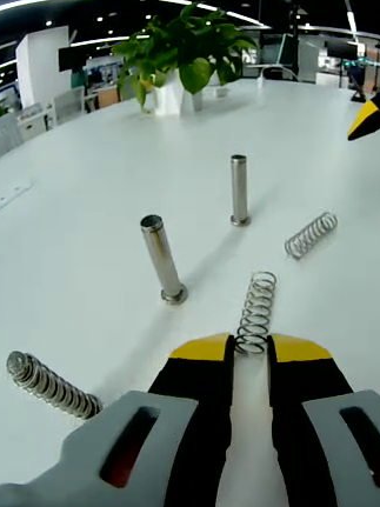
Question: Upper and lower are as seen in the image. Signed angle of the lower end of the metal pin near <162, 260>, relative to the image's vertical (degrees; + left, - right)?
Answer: -19

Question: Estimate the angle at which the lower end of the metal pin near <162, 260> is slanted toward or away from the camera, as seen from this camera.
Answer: away by 45 degrees

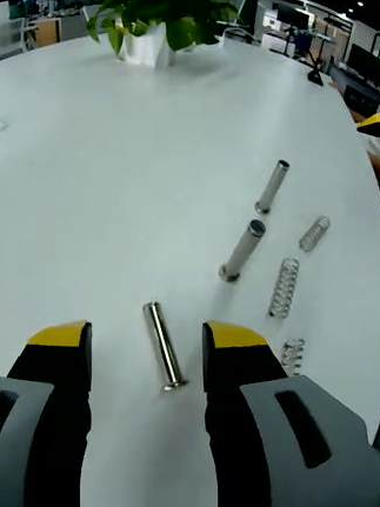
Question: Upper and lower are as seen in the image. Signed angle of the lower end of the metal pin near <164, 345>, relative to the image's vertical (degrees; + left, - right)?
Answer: -17

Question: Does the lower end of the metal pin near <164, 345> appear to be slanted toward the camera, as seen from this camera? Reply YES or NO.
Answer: YES

